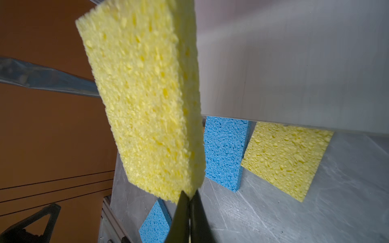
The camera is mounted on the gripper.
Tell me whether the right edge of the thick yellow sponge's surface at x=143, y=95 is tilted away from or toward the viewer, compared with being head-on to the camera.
toward
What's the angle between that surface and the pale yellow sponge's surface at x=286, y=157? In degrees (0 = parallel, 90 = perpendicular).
29°
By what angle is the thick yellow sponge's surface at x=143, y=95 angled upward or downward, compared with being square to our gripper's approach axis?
up by 1°
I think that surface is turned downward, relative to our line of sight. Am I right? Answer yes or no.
yes
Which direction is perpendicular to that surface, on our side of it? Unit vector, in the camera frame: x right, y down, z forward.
(-0.50, 0.38, -0.77)
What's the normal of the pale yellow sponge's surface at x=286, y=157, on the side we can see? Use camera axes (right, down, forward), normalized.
(-0.64, -0.10, -0.76)
